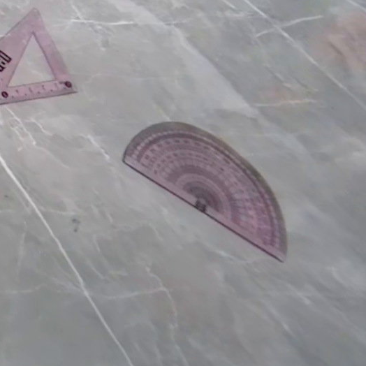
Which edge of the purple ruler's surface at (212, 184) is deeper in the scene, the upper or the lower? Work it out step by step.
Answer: Normal (right, down, forward): x=0.66, y=-0.32, z=-0.68
Result: Upper.
